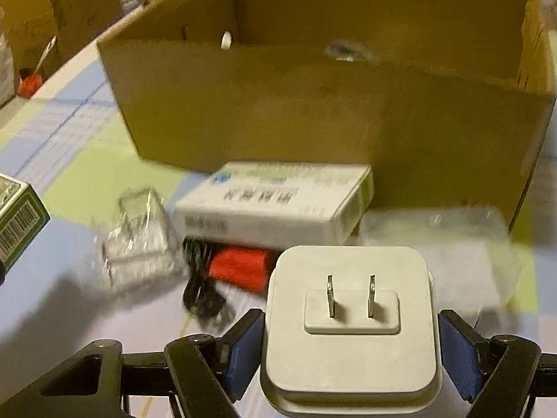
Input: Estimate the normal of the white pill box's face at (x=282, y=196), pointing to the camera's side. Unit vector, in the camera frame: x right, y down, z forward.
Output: [-0.19, -0.86, -0.47]
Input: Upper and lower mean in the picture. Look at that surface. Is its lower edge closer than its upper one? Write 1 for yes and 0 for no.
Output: 1
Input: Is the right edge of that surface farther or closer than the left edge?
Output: Closer
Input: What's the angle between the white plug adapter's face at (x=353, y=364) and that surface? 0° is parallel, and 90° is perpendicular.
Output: 21°
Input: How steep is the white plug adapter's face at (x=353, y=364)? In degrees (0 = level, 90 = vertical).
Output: 3°
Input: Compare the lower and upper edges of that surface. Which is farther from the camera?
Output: Upper
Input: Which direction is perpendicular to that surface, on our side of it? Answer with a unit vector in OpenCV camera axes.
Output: [-0.14, -0.64, -0.75]
